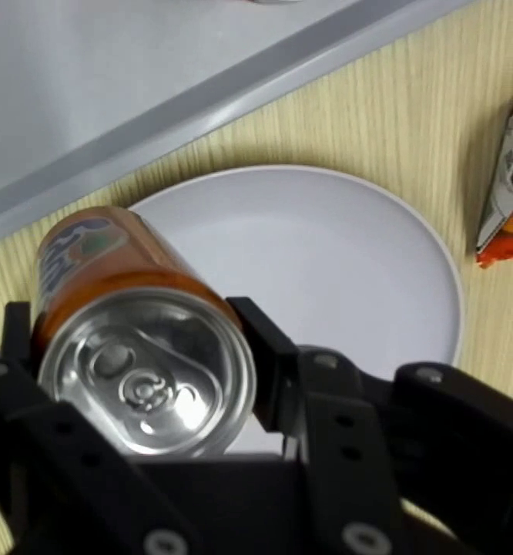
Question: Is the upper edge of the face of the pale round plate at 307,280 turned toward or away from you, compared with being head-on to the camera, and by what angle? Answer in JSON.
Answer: {"direction": "toward", "degrees": 31}

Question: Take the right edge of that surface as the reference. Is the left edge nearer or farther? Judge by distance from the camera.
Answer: nearer

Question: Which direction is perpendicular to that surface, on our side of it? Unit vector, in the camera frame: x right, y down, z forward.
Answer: x=0.33, y=0.47, z=-0.82

